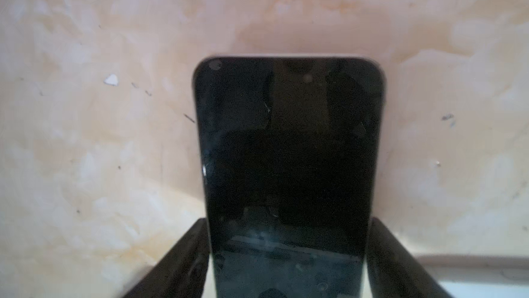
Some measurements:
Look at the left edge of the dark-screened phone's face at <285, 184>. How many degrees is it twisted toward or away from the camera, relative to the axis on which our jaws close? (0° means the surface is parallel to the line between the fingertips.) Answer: 5 degrees away from the camera.
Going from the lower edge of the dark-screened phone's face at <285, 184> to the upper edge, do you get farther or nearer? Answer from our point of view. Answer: Nearer.
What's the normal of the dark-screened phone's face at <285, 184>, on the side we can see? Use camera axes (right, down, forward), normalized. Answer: (-0.18, 0.35, -0.92)
